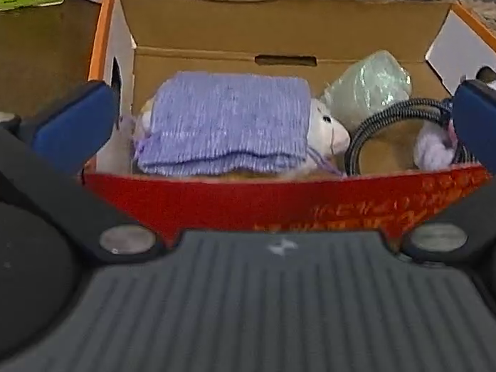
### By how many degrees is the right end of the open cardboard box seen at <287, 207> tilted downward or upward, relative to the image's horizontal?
1° up.

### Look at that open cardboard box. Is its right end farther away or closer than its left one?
Farther away.

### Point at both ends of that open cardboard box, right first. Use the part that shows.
<490, 190> and <83, 198>

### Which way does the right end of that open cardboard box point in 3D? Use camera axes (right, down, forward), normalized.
x=0.97, y=0.01, z=0.24

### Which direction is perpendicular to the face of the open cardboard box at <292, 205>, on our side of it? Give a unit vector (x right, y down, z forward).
x=0.15, y=0.76, z=-0.64

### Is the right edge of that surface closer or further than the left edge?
Further.

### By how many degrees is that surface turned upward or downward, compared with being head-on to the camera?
53° down.

